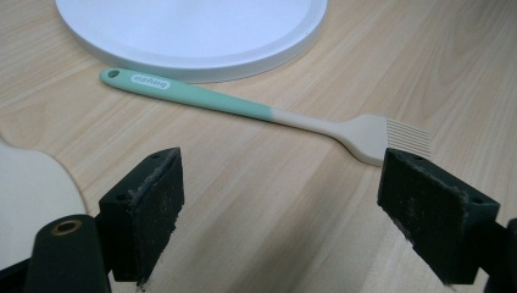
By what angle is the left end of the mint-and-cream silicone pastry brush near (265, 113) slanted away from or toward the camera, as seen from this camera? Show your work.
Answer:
Ends: left (100, 74); right (430, 152)
Axis, right to left (right, down, forward): [-0.97, -0.24, 0.05]
Result: away from the camera by 4 degrees
